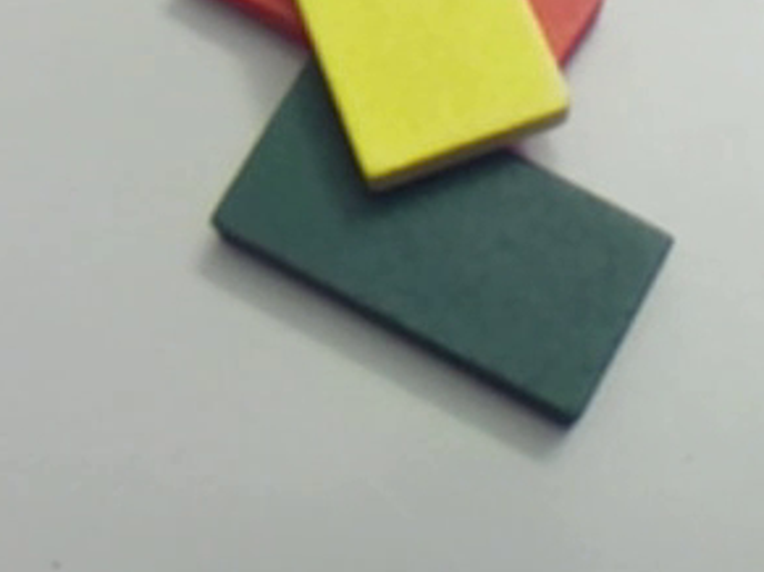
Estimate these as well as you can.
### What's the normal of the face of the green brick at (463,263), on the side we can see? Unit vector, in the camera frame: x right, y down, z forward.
(-0.05, -0.20, -0.98)

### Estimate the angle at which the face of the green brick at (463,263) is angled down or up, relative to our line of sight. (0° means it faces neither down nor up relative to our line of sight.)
12 degrees up

